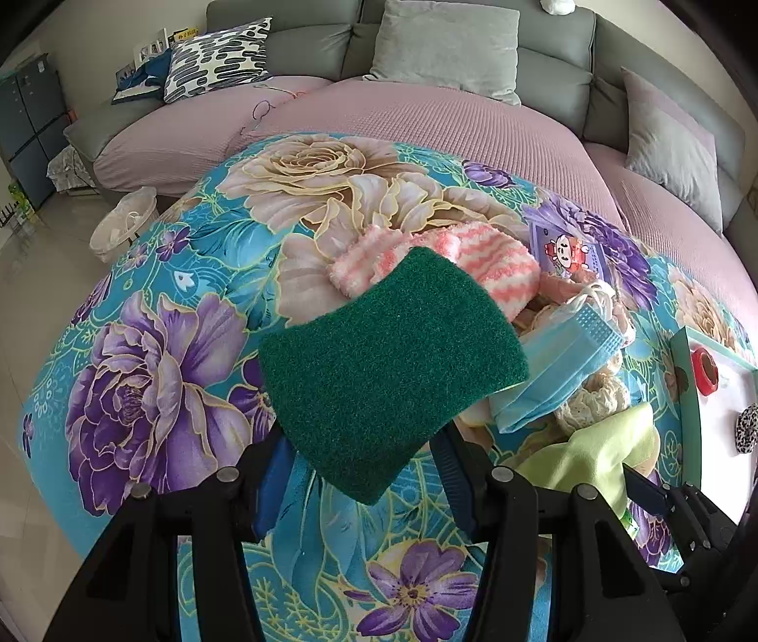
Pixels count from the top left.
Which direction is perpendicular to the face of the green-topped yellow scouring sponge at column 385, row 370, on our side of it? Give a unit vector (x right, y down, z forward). (0.05, -0.40, -0.92)
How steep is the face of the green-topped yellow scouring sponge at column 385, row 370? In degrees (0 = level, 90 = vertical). 8 deg
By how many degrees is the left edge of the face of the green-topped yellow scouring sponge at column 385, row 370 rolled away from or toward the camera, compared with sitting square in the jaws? Away by 1 deg
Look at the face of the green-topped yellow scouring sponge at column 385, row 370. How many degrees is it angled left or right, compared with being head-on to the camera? Right by 5 deg
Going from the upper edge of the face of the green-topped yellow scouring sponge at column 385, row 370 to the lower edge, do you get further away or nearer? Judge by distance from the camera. Nearer
